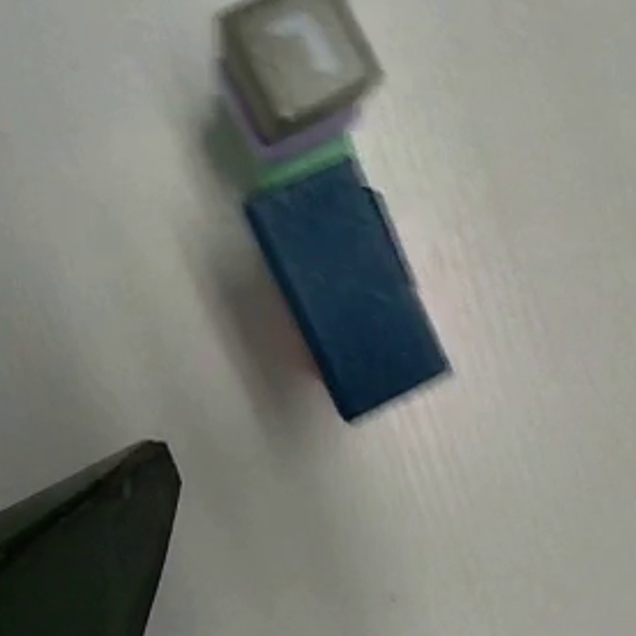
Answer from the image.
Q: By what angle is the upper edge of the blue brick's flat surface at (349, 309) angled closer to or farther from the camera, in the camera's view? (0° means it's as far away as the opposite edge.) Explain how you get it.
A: Normal (right, down, forward): (0.07, -0.10, -0.99)
Result: farther from the camera by 6 deg
